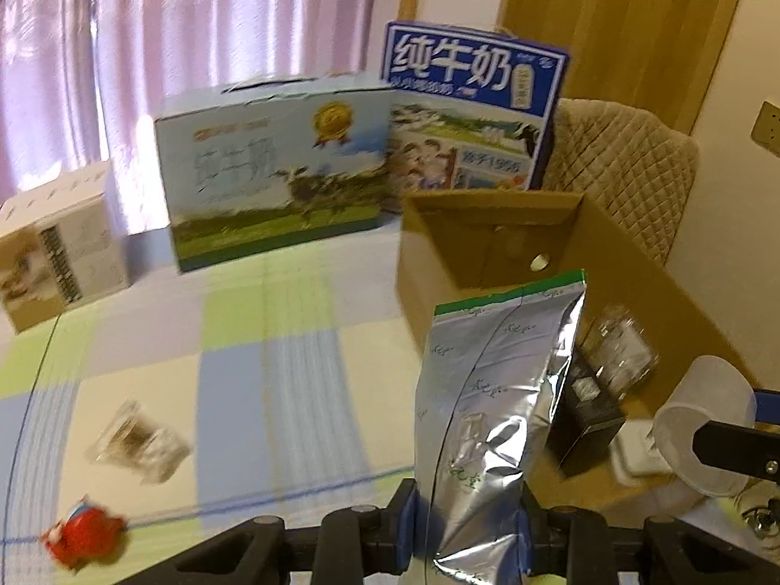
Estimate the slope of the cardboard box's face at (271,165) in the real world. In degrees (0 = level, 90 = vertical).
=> 90°.
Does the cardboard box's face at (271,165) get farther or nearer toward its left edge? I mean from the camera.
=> Nearer.
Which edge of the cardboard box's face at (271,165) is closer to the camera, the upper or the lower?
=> Upper.
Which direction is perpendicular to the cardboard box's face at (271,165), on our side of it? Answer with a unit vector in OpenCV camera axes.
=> [0.40, 0.59, -0.70]
